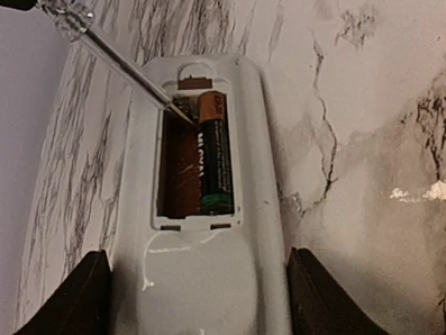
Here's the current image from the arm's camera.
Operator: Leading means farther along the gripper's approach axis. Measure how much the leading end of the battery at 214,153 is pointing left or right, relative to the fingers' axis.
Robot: 0 deg
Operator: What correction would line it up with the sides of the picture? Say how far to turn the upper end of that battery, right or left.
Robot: turn it right by 3 deg
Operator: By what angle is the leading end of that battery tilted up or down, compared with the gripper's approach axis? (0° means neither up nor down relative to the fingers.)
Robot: up by 21 deg
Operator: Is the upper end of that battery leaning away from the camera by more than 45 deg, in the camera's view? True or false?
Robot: false
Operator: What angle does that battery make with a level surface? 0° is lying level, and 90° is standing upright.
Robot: 6 deg
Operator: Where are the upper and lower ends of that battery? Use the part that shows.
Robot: 211,91 and 217,214
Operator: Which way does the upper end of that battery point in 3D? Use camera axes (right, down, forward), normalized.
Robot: x=-0.06, y=-0.85, z=0.52
